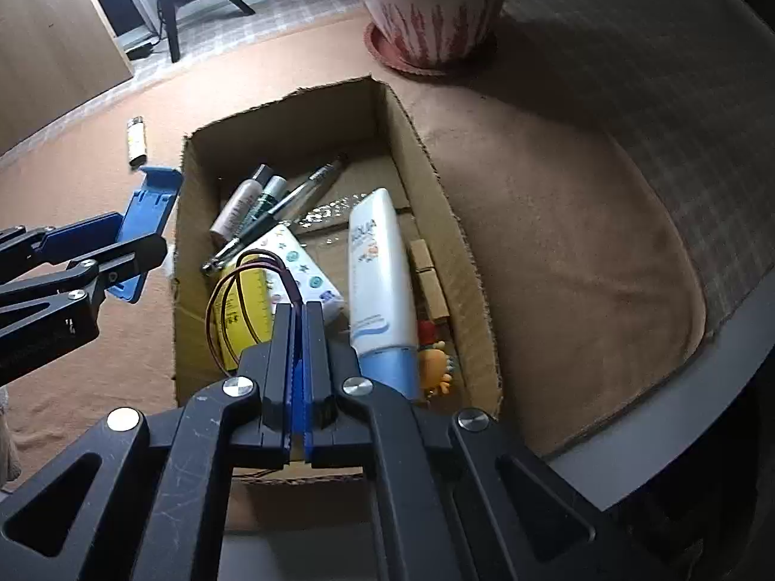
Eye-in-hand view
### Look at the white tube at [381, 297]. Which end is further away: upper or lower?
The upper end

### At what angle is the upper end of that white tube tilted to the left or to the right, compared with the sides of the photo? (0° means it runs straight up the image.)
To the left by 8 degrees

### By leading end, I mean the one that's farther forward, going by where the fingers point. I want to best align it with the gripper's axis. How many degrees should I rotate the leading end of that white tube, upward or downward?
Turn it downward by 37 degrees

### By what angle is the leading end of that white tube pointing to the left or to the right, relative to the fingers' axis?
To the left by 1 degree

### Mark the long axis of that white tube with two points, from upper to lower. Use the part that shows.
[364, 190] and [393, 403]

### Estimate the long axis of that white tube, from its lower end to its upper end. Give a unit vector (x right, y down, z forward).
[-0.14, -0.89, 0.44]

